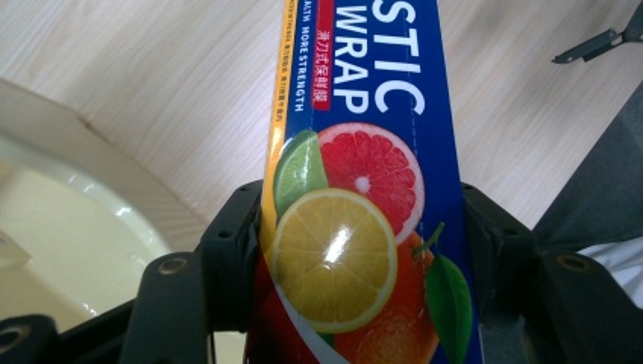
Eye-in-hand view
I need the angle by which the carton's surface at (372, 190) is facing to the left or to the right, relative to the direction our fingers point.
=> right by 3 degrees
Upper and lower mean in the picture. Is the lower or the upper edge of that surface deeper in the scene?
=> upper
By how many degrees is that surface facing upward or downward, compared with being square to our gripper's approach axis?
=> up by 37 degrees
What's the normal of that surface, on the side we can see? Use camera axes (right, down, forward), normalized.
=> (0.04, -0.34, -0.94)
